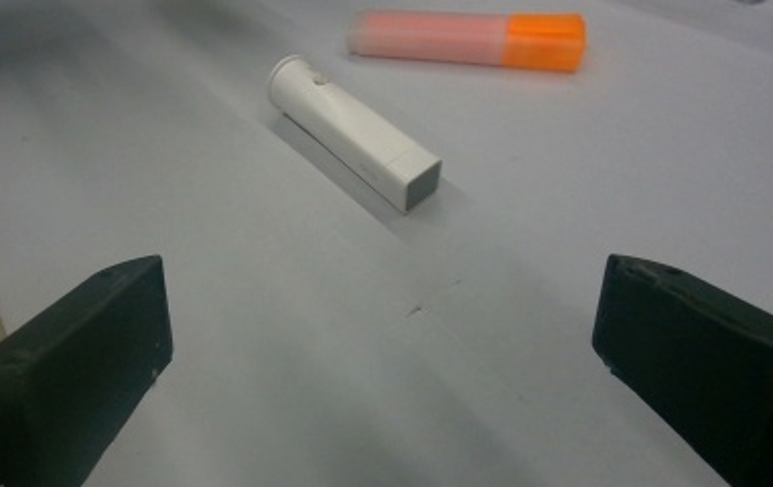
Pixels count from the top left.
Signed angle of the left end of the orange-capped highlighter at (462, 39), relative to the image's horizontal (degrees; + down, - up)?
-2
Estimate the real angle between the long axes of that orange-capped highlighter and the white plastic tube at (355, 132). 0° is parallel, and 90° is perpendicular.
34°
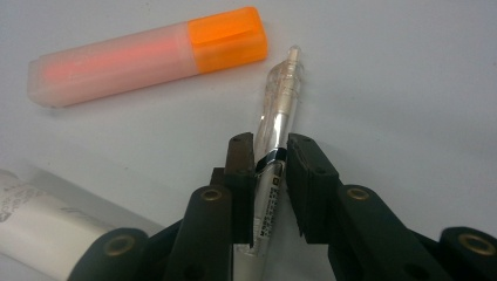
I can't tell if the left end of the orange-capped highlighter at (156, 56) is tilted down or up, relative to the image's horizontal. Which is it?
down
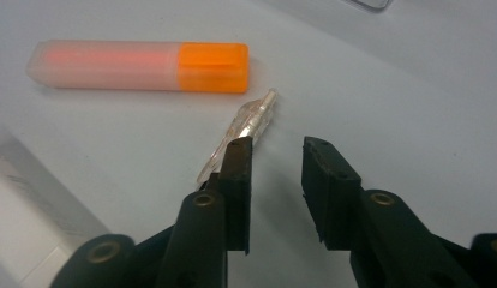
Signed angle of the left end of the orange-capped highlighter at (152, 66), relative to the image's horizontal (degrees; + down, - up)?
-1
